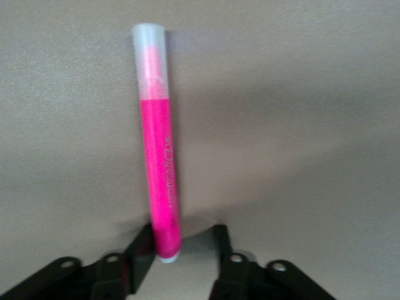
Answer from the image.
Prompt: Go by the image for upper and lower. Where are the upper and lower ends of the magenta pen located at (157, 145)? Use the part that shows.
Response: (148, 23) and (167, 262)

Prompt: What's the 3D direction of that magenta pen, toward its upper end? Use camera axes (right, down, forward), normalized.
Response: [-0.04, -0.98, -0.20]

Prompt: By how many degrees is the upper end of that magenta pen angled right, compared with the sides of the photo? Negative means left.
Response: -5

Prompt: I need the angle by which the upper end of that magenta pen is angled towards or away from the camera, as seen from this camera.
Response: towards the camera by 12 degrees

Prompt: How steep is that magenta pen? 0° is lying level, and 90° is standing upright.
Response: 2 degrees

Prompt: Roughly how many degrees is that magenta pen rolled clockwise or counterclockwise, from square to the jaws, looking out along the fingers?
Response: counterclockwise by 2 degrees

